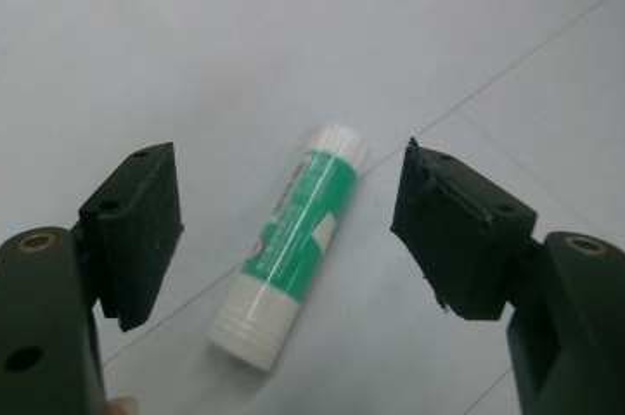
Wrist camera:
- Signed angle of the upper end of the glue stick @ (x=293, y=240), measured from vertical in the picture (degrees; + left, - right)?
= -27
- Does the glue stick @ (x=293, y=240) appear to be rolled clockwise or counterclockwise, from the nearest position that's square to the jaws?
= Clockwise
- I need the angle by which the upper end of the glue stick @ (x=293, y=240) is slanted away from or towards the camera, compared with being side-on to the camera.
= 18 degrees away
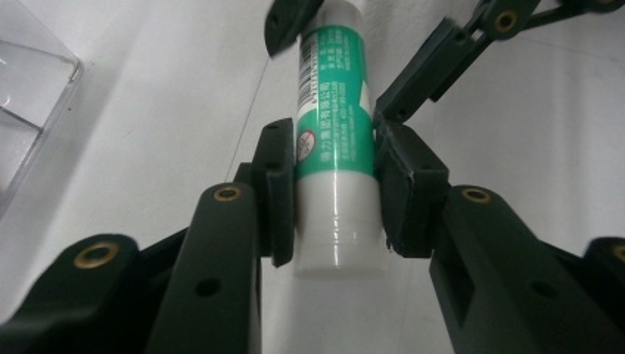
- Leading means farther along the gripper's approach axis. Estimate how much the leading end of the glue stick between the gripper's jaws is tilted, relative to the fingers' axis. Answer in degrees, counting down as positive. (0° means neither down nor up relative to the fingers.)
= -50
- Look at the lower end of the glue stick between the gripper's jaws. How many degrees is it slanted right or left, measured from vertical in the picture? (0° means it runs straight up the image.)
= 1 degree right
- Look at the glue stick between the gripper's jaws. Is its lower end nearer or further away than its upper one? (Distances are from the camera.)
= Nearer
